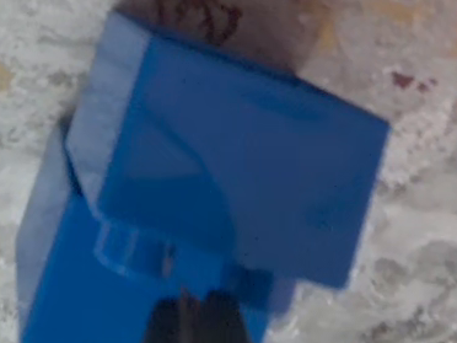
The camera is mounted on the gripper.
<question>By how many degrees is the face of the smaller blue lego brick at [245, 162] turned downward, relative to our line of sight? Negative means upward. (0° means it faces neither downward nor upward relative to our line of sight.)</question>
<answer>10</answer>
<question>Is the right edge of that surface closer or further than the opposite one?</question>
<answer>Further</answer>
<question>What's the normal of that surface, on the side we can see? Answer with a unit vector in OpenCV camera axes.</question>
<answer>(0.27, 0.17, -0.95)</answer>
